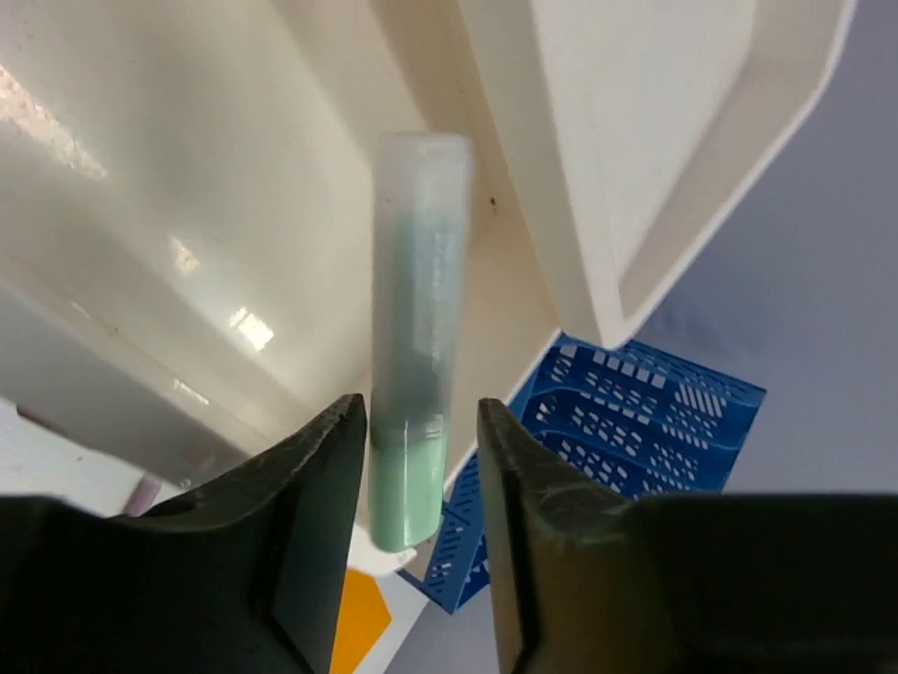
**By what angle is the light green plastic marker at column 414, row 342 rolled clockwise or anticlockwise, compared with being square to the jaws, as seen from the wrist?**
clockwise by 4°

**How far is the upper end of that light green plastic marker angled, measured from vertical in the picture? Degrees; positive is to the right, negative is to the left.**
2

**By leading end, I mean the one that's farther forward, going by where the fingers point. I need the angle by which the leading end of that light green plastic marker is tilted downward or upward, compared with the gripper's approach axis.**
up by 70°

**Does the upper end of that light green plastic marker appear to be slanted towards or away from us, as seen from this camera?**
towards

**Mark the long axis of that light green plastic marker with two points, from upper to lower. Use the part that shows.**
column 423, row 132 and column 406, row 551

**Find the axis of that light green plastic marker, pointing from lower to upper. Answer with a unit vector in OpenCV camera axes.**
[0.06, -0.87, -0.49]

